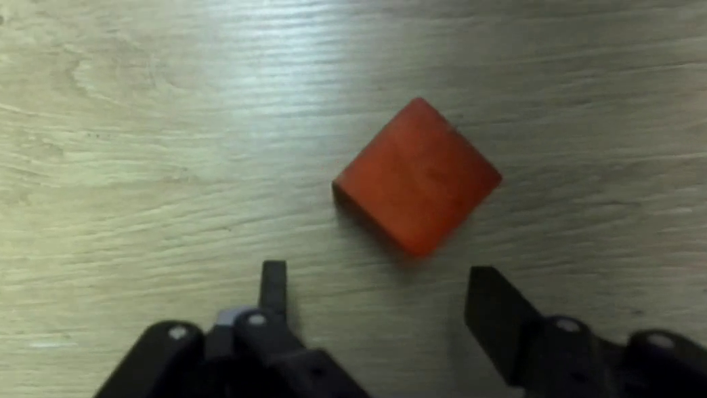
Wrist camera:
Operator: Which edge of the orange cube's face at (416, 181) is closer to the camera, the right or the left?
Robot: left
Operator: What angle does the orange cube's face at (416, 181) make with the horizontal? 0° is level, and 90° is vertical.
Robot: 2°
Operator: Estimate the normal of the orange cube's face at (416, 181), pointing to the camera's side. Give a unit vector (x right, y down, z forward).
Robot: x=0.07, y=-0.03, z=-1.00
